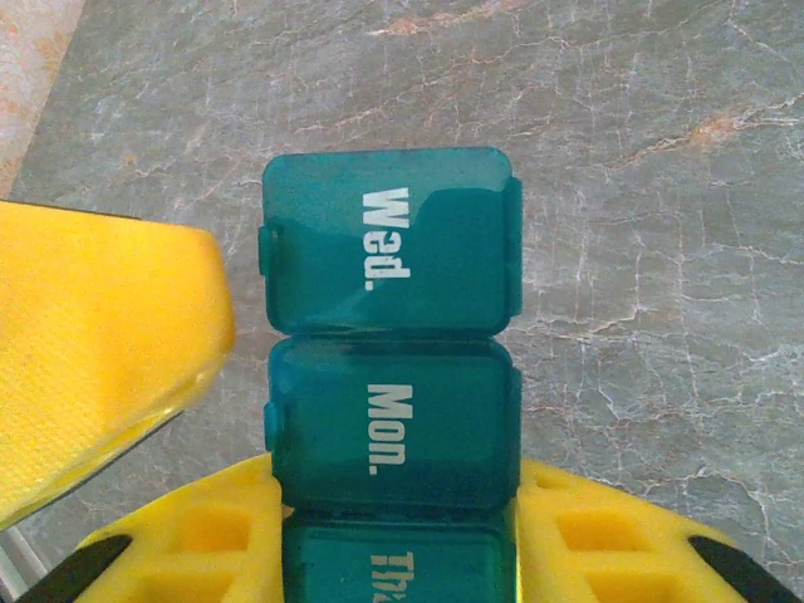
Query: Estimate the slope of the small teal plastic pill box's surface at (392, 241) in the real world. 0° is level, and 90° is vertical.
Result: 26°
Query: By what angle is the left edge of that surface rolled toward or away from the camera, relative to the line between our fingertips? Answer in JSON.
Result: {"direction": "away", "degrees": 7}
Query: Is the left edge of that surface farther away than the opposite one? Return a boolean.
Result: True
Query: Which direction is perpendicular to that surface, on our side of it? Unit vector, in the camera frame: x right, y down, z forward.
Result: (-0.14, 0.07, -0.99)
